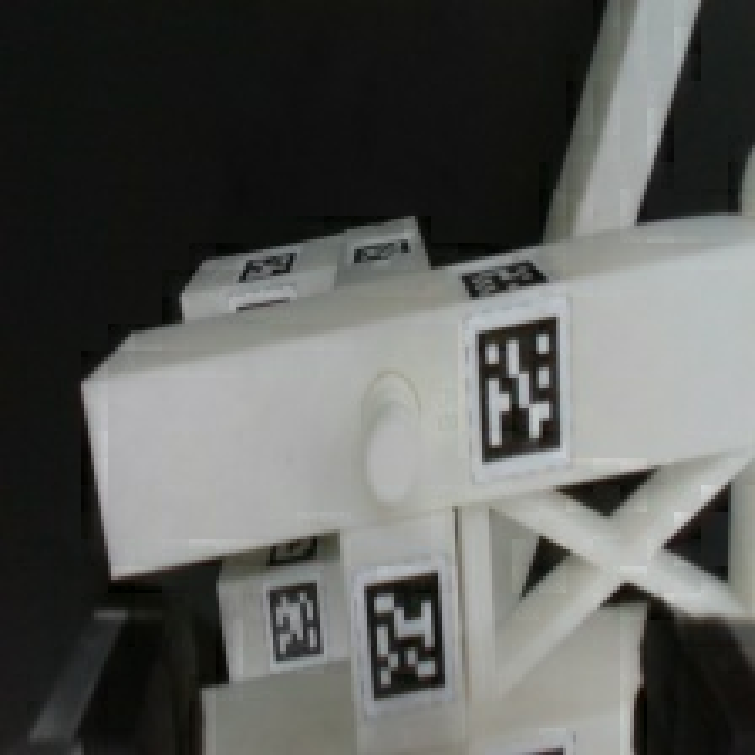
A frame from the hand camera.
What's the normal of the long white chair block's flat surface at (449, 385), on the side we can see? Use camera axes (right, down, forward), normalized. (0.02, 0.25, -0.97)
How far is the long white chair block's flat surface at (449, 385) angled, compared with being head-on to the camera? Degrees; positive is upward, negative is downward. -15
